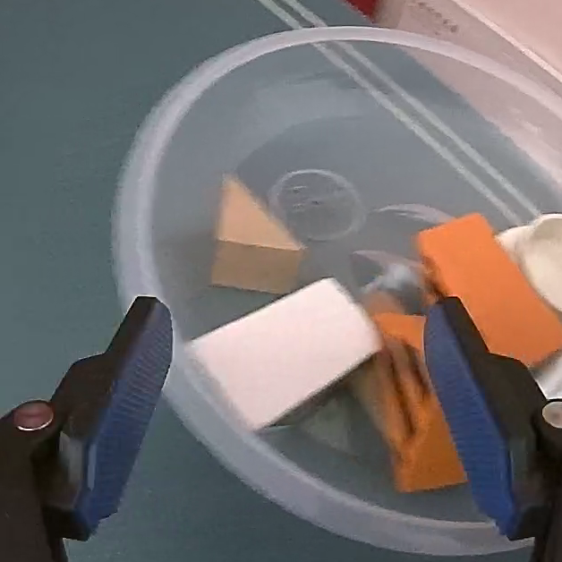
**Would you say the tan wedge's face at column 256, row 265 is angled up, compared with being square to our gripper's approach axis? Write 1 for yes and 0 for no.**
0

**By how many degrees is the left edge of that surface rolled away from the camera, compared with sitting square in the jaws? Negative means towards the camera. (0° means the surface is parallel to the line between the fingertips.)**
2

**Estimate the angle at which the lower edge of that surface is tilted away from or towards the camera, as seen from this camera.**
Away by 55°

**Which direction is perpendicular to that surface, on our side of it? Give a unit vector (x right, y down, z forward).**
x=-0.05, y=0.84, z=-0.55

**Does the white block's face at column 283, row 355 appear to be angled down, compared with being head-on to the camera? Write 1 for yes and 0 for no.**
0

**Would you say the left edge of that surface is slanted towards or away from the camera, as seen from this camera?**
Towards

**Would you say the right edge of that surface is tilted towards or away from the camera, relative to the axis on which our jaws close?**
Away

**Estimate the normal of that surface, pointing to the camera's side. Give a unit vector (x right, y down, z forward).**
x=0.38, y=-0.58, z=-0.72

